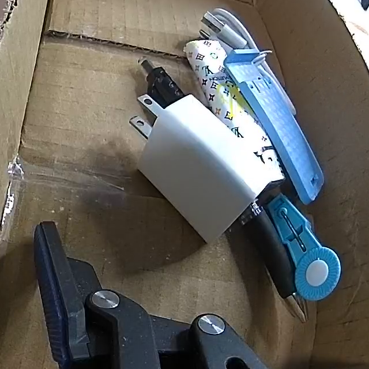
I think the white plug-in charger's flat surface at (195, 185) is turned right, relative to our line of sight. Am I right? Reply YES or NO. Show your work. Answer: Normal (right, down, forward): (-0.56, 0.52, -0.65)
Result: NO
